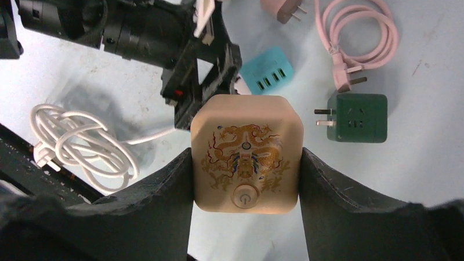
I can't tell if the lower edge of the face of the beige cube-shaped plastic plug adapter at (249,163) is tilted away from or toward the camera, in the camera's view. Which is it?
Away from the camera.

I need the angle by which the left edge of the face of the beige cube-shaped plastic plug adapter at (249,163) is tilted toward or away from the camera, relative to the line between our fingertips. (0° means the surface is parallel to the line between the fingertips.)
1° toward the camera.

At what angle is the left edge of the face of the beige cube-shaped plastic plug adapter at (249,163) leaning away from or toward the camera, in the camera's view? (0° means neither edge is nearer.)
0°.

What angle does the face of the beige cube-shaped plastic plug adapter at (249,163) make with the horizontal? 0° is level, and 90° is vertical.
17°.

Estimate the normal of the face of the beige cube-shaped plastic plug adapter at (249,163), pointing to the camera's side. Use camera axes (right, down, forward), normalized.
x=-0.06, y=0.28, z=-0.96

